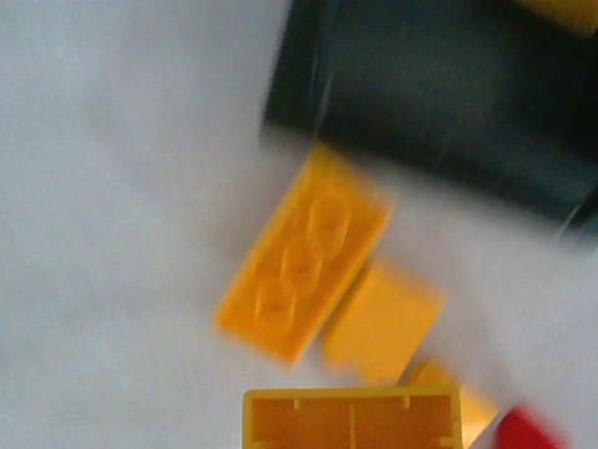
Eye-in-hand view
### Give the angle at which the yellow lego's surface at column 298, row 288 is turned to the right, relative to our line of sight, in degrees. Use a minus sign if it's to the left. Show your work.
Normal (right, down, forward): [0.05, 0.05, -1.00]
Result: 3

